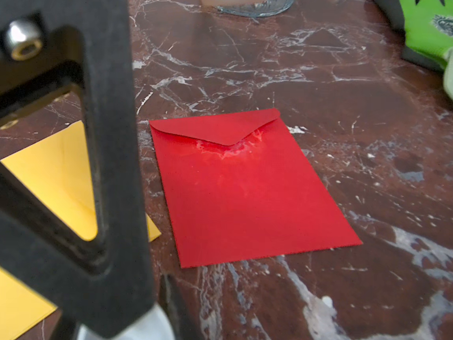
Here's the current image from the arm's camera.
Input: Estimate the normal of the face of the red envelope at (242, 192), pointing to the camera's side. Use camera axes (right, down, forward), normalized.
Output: x=0.27, y=-0.55, z=-0.79
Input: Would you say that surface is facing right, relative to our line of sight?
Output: yes
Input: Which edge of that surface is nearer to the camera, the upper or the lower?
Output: lower
